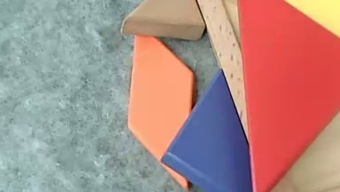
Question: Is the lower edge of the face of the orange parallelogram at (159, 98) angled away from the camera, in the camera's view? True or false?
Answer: False

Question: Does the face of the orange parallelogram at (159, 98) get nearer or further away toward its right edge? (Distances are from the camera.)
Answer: Nearer

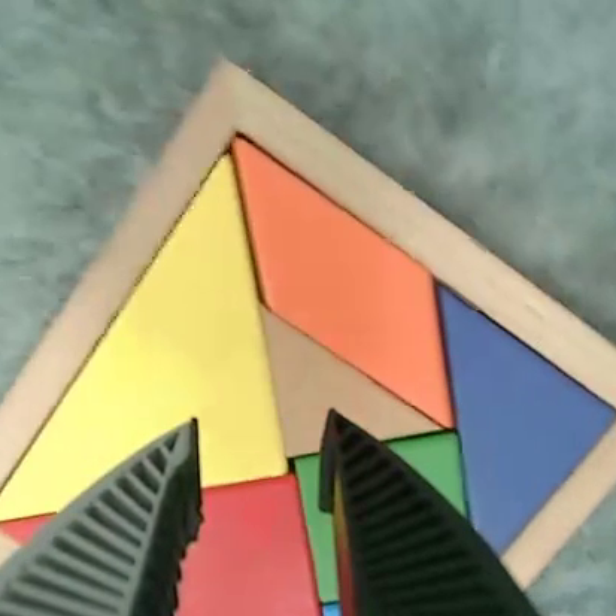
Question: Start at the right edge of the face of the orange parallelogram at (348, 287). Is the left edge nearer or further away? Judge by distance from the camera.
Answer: Nearer

